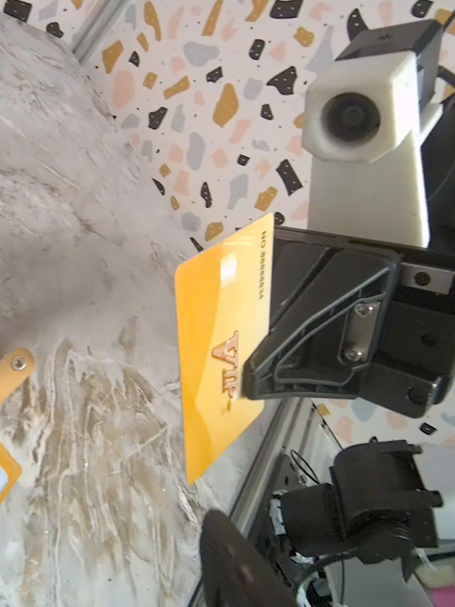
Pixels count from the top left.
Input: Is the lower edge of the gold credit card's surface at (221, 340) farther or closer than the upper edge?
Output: farther
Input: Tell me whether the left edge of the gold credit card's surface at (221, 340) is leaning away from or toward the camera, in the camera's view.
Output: toward the camera
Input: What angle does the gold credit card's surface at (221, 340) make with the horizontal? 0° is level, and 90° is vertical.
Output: 45°
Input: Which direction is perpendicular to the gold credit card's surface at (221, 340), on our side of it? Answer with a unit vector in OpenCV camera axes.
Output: (0.83, 0.26, -0.49)
